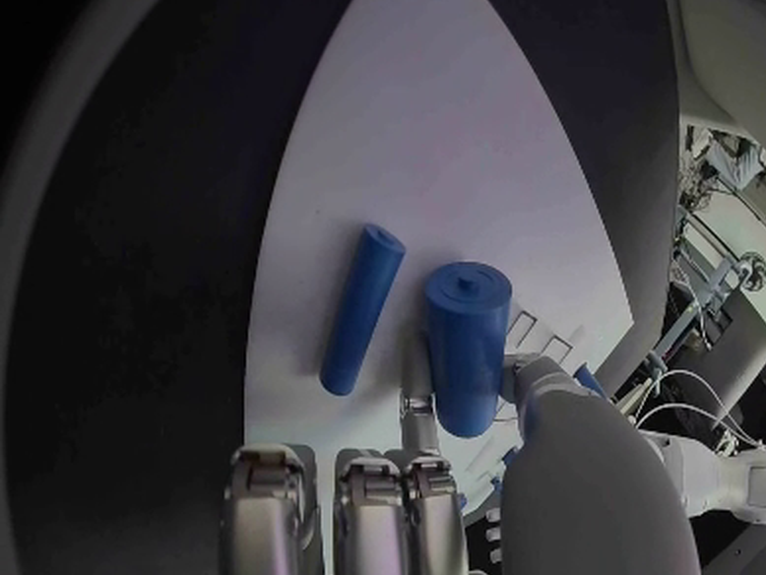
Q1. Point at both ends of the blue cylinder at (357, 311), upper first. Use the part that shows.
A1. (386, 231) and (334, 393)

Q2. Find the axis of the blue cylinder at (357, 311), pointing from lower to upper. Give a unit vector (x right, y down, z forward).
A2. [0.39, -0.84, -0.37]

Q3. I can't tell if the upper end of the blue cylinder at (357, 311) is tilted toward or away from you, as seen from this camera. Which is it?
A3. Toward

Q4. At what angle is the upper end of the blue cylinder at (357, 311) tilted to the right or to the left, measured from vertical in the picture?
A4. 18 degrees right

